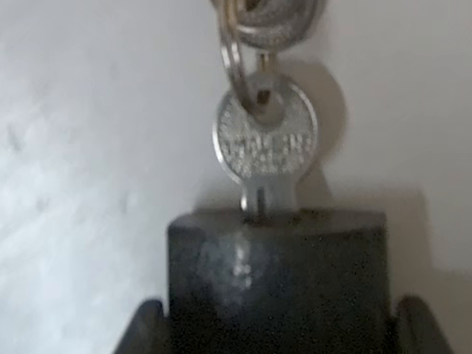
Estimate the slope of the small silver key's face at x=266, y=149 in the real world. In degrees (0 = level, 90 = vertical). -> 2°.
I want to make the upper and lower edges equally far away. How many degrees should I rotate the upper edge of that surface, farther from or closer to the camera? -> Turn it farther from the camera by 7°.
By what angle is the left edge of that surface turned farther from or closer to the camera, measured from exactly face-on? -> Farther from the camera by 5°.
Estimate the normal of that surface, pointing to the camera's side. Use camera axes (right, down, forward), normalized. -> (-0.12, 0.16, -0.98)
